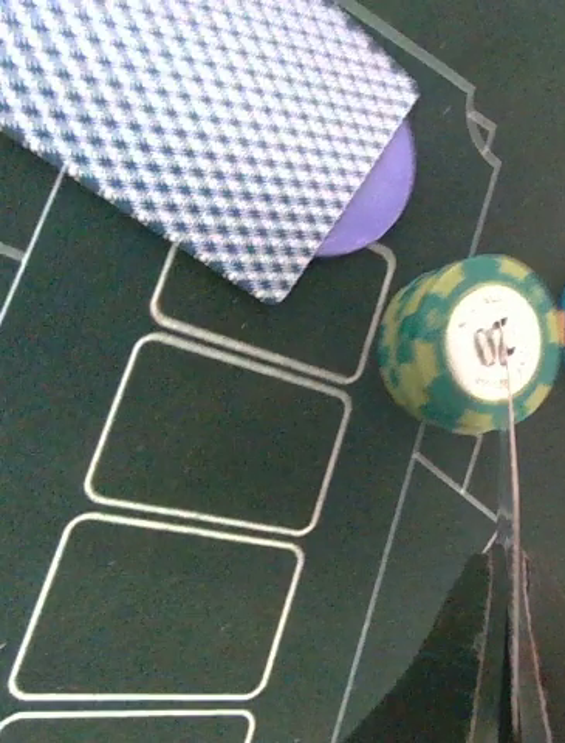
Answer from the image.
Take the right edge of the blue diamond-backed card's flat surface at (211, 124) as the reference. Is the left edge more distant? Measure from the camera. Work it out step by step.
Normal (right, down, forward): [0.25, 0.02, -0.97]
Result: No.

